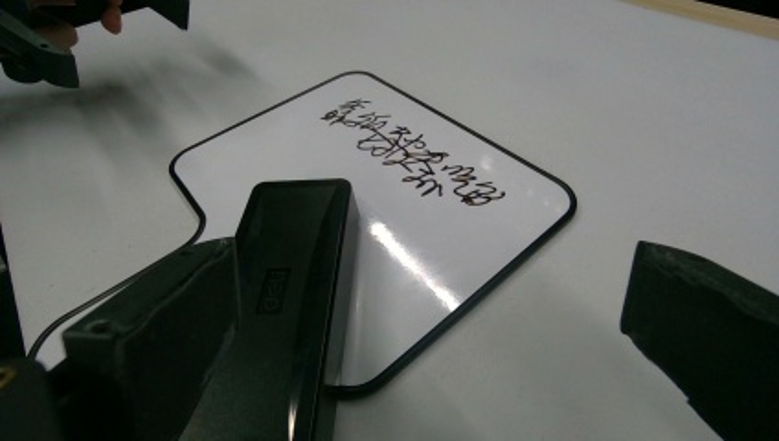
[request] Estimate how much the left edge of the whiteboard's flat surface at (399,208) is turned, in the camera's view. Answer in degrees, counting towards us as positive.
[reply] -5
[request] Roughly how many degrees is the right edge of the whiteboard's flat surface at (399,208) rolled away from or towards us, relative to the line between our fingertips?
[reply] 5° towards
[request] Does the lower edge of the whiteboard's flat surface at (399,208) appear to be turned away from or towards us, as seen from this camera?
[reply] Towards
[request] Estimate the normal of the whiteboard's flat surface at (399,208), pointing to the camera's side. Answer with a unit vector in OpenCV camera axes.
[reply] (-0.08, -0.65, -0.76)
